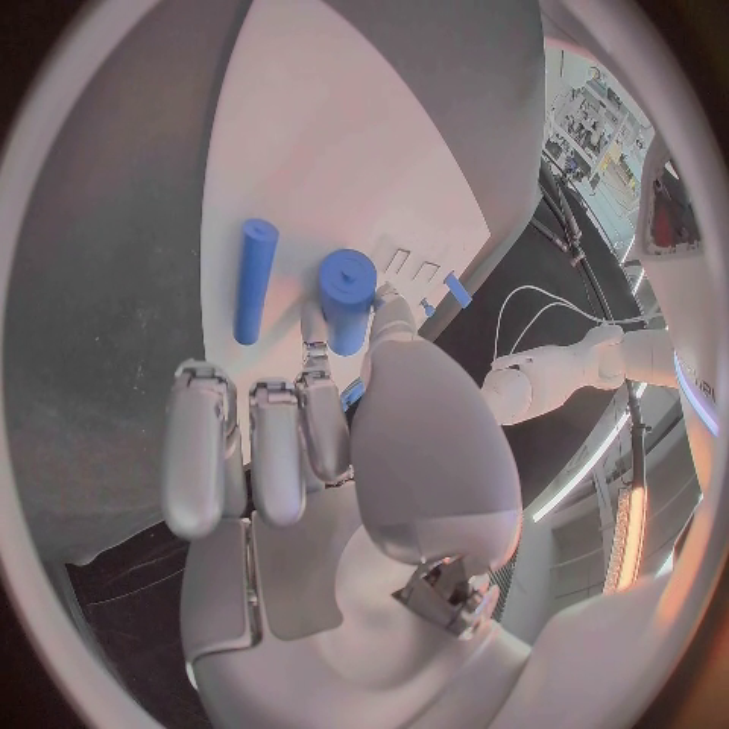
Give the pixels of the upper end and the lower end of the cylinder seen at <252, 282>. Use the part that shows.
<265, 221> and <243, 344>
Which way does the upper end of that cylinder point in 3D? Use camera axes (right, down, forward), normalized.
x=0.51, y=-0.59, z=-0.63
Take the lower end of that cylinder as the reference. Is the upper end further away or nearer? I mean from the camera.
nearer
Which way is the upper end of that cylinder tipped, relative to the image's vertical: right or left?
right
